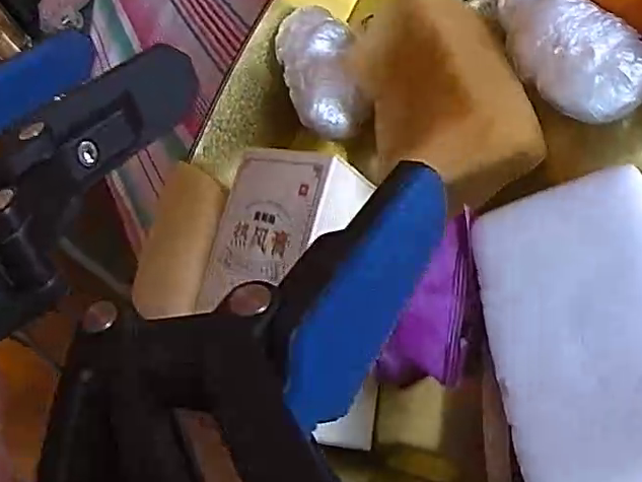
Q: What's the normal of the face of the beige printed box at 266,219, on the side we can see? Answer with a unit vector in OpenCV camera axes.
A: (-0.61, -0.34, -0.72)
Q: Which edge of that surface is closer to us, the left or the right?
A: the right edge
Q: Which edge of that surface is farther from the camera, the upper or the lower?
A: the upper edge
